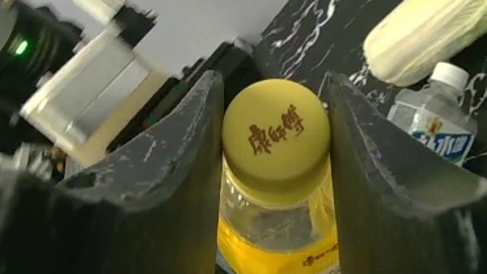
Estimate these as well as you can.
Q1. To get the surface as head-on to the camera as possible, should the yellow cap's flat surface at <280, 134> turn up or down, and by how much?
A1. Turn it 12° down.

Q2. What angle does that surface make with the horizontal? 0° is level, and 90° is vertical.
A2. 51°.

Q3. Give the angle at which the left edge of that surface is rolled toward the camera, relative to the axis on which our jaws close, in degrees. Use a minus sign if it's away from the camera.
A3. 2

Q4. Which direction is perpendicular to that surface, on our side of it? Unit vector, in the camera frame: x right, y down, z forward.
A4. x=-0.04, y=-0.21, z=-0.98

